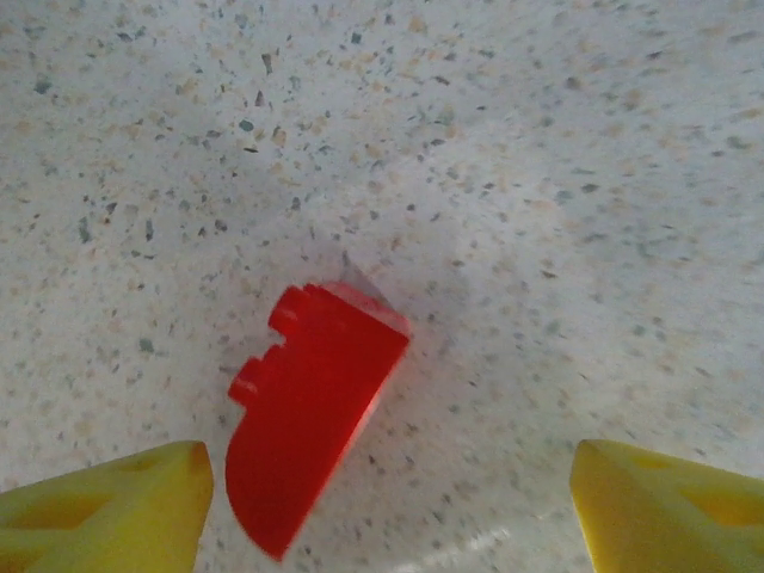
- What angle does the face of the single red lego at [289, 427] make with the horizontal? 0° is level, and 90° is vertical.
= 5 degrees.
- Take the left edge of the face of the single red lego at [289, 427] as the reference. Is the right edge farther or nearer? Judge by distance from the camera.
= Nearer.
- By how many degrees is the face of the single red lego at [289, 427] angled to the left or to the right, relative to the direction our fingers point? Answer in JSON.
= {"direction": "left", "degrees": 6}
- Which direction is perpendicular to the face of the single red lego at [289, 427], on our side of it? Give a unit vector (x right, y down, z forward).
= x=-0.12, y=0.05, z=-0.99
